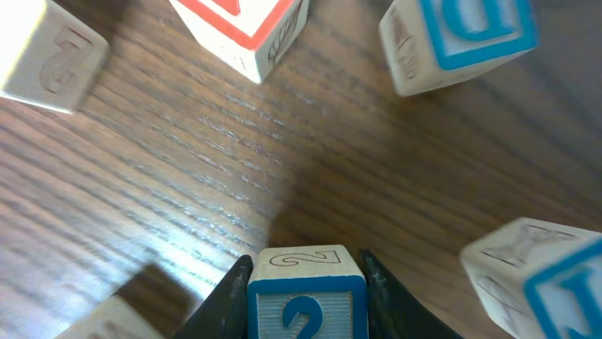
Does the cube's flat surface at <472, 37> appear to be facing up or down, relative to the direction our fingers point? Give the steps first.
Normal (right, down, forward): x=0.02, y=-0.01, z=-1.00
Fingers: x=0.00, y=-0.42, z=0.91
Result: Up
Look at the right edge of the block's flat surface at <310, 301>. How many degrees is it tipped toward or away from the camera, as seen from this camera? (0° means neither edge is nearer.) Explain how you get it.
Normal (right, down, forward): x=0.02, y=-0.02, z=-1.00
Result: Away by 3 degrees
